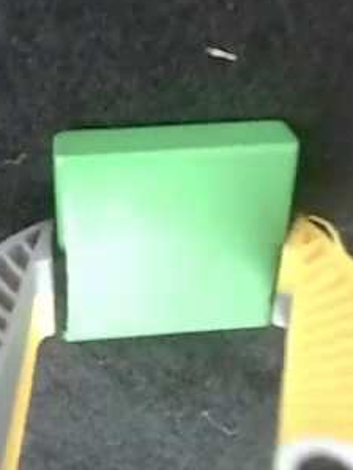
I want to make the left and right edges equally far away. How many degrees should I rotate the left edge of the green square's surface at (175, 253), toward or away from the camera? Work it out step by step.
Normal (right, down, forward): x=0.15, y=0.58, z=-0.80
Result: Turn it 11° away from the camera.
